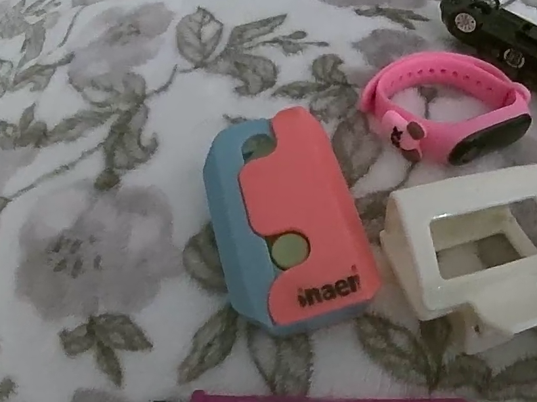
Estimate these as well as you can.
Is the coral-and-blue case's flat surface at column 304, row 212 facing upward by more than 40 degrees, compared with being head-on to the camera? No.
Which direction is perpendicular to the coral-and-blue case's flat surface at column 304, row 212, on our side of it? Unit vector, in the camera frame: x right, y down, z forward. x=-0.15, y=-0.50, z=-0.86
